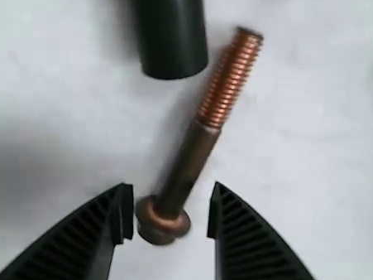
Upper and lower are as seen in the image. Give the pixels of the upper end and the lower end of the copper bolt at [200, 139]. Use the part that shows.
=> [250, 30] and [152, 243]
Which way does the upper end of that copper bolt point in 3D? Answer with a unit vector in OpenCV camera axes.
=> [0.37, -0.83, -0.41]
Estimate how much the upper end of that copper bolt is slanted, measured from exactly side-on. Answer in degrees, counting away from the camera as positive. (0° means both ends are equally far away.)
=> -26
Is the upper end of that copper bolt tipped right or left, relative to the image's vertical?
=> right
